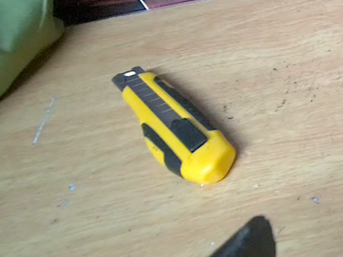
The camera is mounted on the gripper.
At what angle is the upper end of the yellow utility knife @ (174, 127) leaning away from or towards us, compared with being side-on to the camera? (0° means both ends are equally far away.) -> away by 53°
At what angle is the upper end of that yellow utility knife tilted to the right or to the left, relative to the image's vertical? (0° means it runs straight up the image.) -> left by 38°
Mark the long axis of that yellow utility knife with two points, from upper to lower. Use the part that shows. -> (128, 68) and (218, 182)
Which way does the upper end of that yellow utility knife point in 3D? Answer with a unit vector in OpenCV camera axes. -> x=-0.36, y=-0.51, z=0.78
